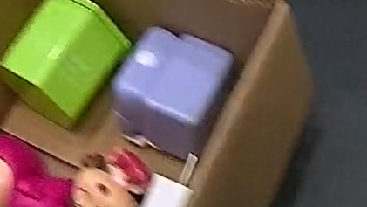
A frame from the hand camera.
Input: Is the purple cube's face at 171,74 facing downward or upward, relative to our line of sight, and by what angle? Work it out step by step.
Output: Normal (right, down, forward): x=-0.05, y=-0.50, z=-0.87
Result: upward by 32°
